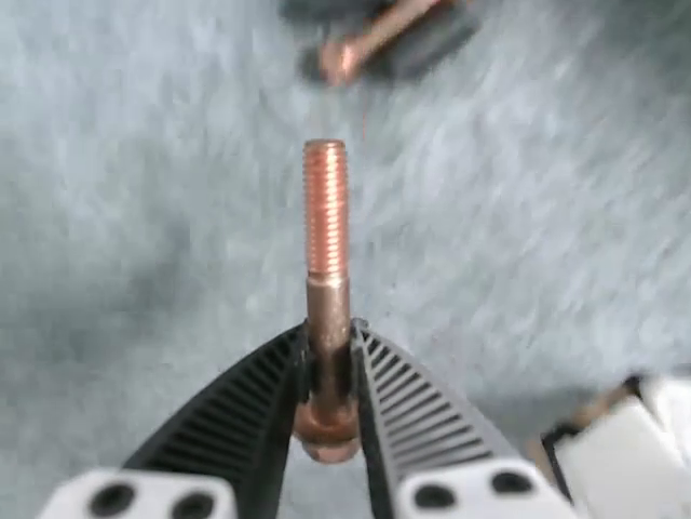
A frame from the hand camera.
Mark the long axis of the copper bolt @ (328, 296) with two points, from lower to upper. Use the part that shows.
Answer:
(333, 462) and (324, 139)
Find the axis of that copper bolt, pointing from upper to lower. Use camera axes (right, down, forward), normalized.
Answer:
x=0.02, y=0.98, z=0.21
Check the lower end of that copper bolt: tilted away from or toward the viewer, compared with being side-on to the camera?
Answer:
away
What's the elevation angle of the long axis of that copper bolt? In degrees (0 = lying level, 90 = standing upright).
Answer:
9°
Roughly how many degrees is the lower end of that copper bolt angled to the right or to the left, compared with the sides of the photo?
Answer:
2° right
